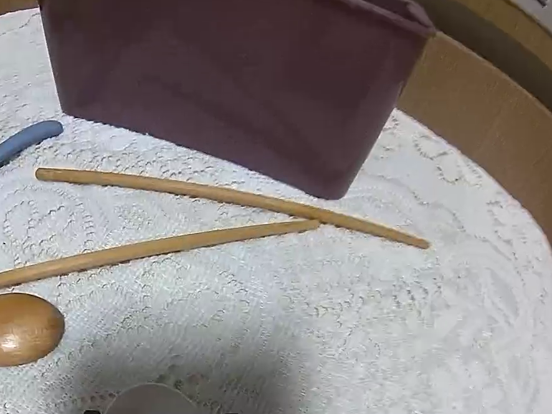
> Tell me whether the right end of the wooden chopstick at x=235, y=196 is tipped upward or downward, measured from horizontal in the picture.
down
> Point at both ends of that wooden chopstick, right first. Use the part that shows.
x=429, y=246 and x=35, y=173
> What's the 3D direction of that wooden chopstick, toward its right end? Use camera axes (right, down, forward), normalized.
x=0.96, y=0.19, z=0.20
